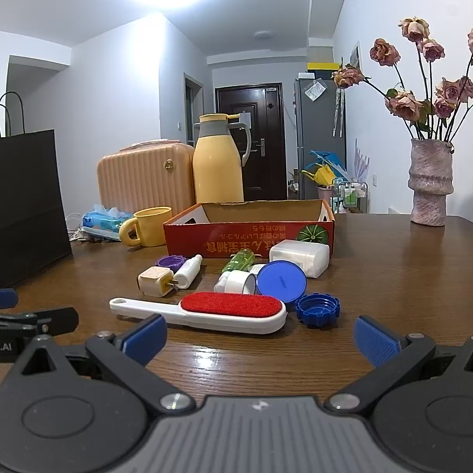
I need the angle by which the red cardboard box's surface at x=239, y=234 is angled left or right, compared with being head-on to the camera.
Left by 12°
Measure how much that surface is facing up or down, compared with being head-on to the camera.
Down by 20°
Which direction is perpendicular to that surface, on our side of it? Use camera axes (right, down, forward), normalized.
x=-0.21, y=0.33, z=-0.92
